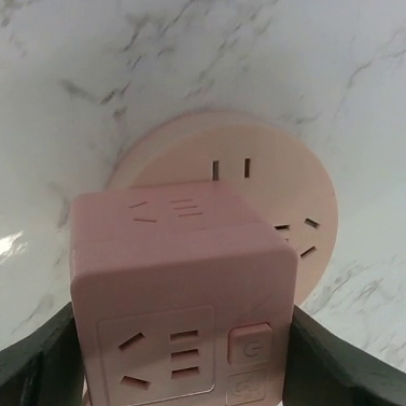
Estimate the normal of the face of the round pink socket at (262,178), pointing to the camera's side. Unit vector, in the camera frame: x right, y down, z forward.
[0.27, 0.27, -0.92]
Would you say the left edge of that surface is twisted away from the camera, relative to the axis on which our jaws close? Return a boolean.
false
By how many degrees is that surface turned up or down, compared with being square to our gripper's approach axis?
26 degrees up
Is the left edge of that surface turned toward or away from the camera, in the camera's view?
toward the camera
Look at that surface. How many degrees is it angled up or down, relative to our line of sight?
14 degrees down
